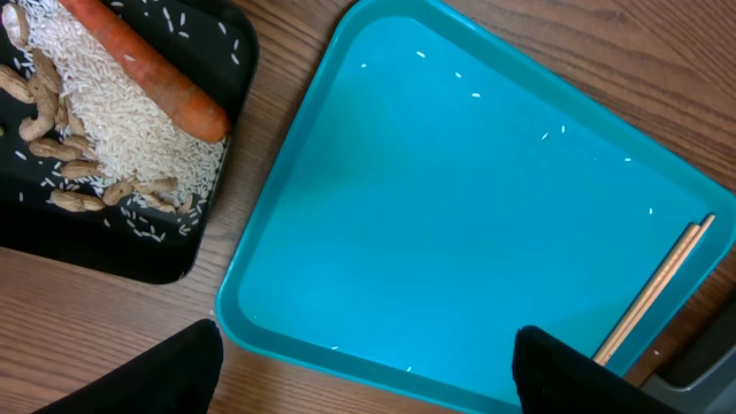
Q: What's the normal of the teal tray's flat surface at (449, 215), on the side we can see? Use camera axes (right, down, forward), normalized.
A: (0.14, 0.35, -0.92)
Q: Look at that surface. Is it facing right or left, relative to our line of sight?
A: right
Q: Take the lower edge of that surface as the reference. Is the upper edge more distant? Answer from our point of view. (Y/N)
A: N
